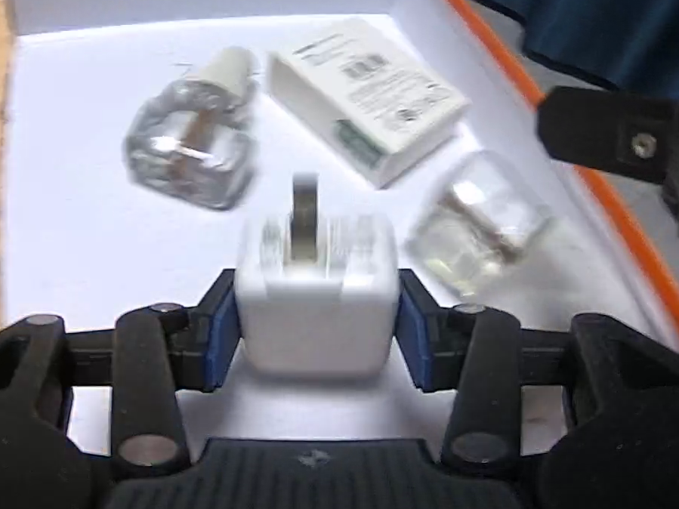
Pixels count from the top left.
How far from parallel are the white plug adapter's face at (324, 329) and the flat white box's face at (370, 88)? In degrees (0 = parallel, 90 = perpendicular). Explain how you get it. Normal (right, down, forward): x=0.01, y=0.73, z=-0.69
Other normal: x=0.22, y=-0.52, z=-0.83
Result: 79 degrees
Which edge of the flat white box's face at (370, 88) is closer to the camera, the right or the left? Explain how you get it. Normal (right, down, forward): x=0.22, y=-0.52, z=-0.83
Result: the left edge
